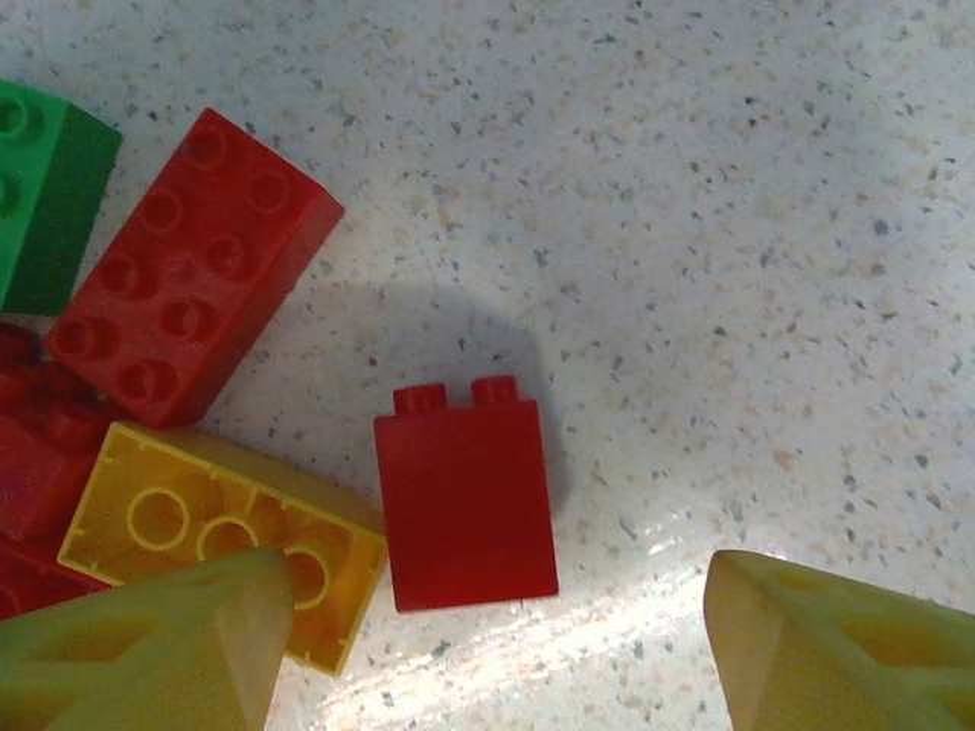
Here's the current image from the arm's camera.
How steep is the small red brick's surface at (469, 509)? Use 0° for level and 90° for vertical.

0°

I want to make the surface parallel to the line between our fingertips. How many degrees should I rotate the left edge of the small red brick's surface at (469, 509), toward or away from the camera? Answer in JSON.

{"turn": "away", "degrees": 1}

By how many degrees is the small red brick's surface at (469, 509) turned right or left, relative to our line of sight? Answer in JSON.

{"direction": "left", "degrees": 2}

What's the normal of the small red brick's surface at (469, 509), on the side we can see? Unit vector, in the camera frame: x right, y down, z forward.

[0.00, 0.00, -1.00]

